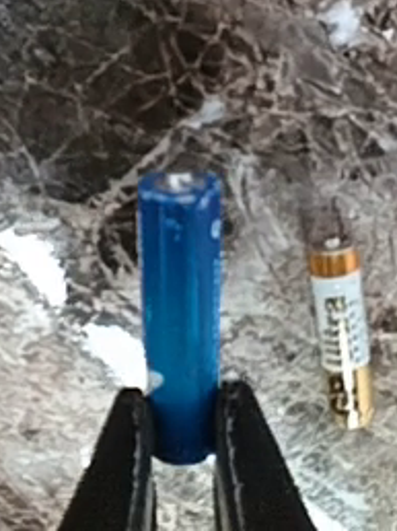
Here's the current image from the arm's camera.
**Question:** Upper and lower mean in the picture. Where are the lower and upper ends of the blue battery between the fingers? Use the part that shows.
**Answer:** <183, 464> and <178, 173>

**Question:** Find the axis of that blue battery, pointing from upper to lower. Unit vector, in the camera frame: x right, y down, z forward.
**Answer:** [0.01, 0.91, 0.42]

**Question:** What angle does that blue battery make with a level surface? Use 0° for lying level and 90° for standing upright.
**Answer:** 4 degrees

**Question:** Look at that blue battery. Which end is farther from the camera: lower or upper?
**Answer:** Lower

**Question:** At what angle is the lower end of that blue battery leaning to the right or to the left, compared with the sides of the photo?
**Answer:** 1 degree right

